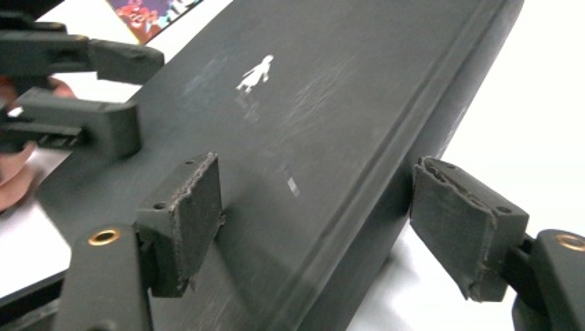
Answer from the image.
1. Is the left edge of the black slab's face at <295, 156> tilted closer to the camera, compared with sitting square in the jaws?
No.
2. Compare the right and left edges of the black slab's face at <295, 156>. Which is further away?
The left edge.
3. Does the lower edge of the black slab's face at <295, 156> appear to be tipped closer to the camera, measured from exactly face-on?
Yes.
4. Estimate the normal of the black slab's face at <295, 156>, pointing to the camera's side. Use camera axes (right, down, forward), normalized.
(-0.28, -0.50, -0.82)
